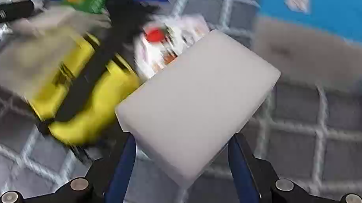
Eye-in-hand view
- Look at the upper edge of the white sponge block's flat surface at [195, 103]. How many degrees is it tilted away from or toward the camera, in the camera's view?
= 29 degrees away from the camera
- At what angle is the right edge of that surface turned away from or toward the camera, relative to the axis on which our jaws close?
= 1 degree away from the camera
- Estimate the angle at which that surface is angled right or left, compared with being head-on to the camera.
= 4 degrees right
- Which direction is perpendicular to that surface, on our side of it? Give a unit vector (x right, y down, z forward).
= x=0.01, y=-0.49, z=-0.87
